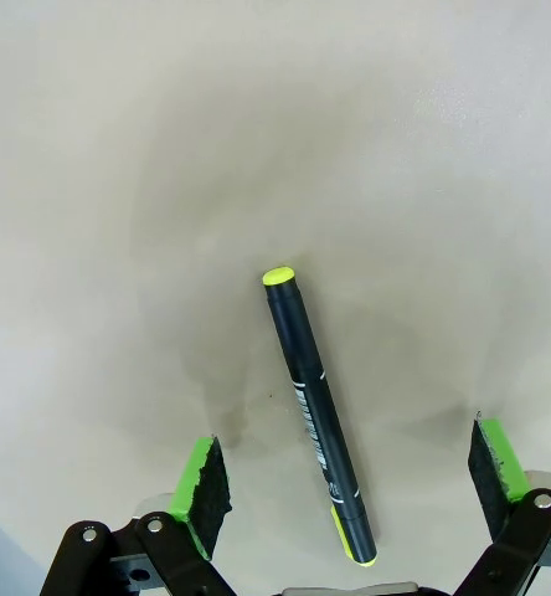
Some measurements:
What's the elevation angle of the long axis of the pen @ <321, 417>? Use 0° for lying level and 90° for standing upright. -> 0°.
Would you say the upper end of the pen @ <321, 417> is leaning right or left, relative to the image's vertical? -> Left.
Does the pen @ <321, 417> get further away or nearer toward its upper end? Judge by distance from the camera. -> Nearer.
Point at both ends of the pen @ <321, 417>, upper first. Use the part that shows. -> <278, 267> and <365, 566>
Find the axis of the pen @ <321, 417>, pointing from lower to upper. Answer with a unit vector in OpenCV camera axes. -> x=-0.26, y=-0.91, z=-0.32
